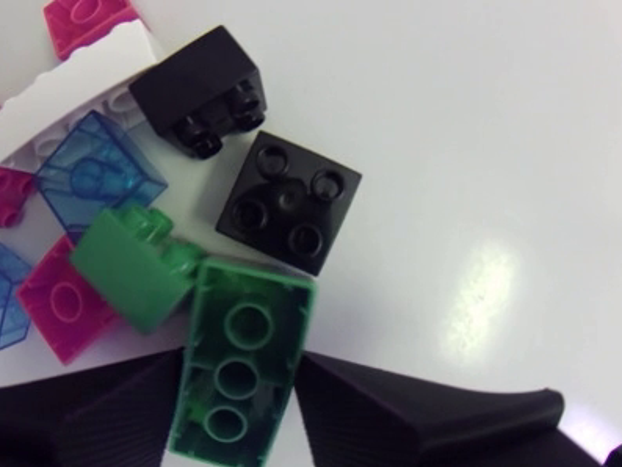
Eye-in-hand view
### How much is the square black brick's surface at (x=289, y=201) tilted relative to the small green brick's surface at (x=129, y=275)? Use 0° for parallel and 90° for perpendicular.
3 deg.

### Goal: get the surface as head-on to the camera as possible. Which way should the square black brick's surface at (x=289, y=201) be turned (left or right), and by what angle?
Turn it left by 2 deg.

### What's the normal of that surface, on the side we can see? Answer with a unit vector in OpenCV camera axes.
(0.09, 0.05, -0.99)

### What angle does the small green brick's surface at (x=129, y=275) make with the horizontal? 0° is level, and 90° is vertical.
4 deg.

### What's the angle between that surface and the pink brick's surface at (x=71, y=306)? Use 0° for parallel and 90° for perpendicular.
3 deg.

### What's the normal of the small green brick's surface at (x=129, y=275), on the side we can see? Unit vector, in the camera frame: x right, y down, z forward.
(0.13, 0.03, -0.99)

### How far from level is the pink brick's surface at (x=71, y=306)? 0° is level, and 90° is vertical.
3 deg.

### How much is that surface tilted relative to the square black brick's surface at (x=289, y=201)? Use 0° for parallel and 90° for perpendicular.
5 deg.

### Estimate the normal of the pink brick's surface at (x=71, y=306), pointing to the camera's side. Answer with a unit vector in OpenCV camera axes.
(0.11, -0.02, -0.99)

